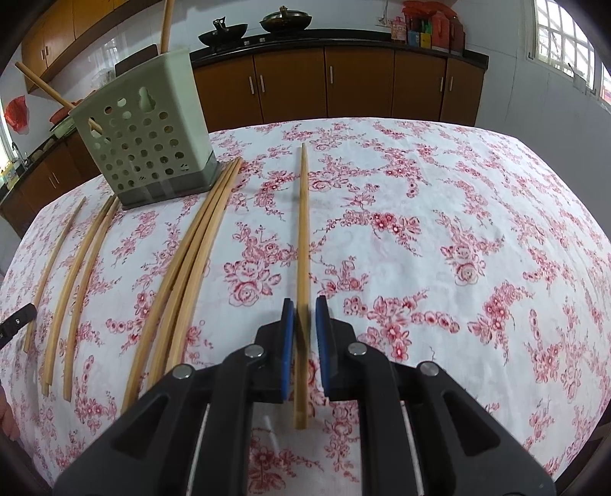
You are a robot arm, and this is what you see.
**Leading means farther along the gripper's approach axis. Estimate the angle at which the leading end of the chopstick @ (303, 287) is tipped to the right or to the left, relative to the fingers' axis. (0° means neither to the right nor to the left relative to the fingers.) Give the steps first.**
Ends: upper (305, 143); lower (301, 429)
Axis, lower to upper (right, down, forward): x=0.01, y=-0.77, z=0.63
Fingers: x=-0.01, y=-0.25, z=0.97
Result: Right by 1 deg.

